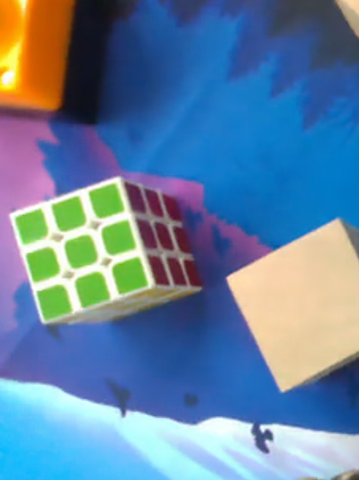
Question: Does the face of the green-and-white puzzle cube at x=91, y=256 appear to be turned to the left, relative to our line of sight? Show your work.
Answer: Normal (right, down, forward): x=-0.39, y=-0.07, z=-0.92
Result: Yes.

